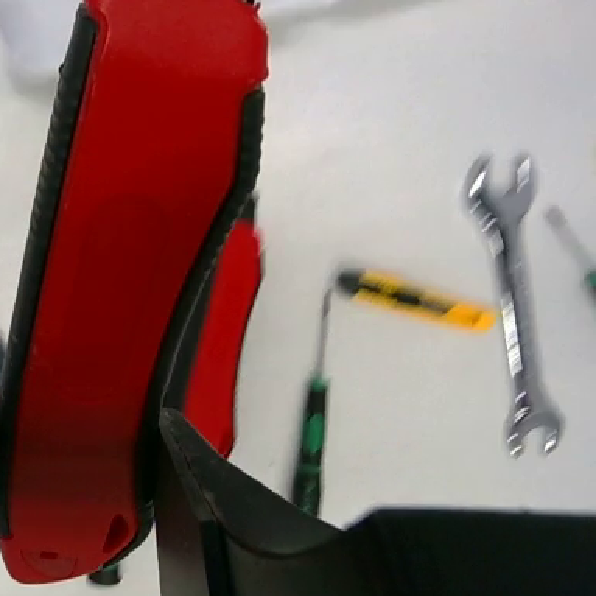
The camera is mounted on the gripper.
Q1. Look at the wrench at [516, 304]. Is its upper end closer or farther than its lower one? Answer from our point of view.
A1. Closer.

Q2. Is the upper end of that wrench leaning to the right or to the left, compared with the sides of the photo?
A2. To the left.

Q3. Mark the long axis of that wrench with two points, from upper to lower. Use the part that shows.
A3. [491, 154] and [540, 456]

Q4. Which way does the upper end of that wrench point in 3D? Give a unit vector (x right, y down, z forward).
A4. x=-0.25, y=-0.93, z=-0.27

